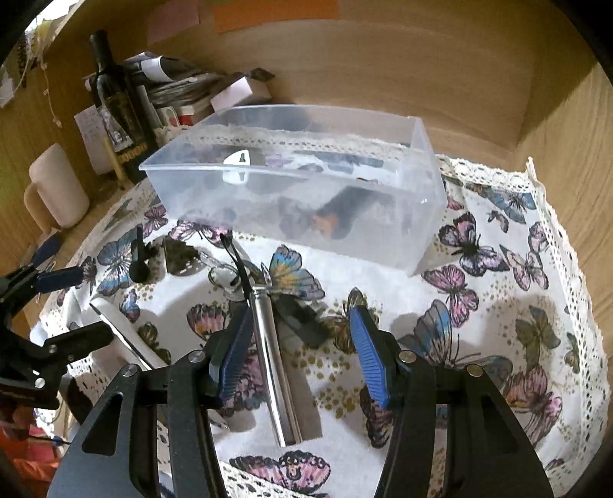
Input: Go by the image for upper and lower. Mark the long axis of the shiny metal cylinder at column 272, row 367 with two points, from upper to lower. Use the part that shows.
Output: column 260, row 287 and column 289, row 446
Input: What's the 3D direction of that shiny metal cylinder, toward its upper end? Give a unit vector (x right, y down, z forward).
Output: x=-0.22, y=-0.76, z=0.61
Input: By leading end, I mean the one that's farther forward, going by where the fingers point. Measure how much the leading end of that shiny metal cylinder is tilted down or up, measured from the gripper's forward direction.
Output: 37° up.
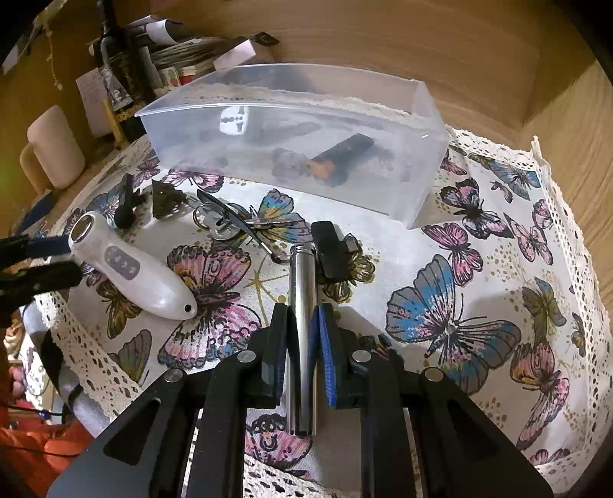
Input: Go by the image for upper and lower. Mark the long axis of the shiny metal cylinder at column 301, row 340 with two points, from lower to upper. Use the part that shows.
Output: column 301, row 435 and column 301, row 243
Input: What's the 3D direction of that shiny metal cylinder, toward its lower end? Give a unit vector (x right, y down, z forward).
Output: x=0.01, y=0.82, z=-0.58
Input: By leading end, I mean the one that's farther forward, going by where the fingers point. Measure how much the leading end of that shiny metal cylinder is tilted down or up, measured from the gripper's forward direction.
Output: 41° up.
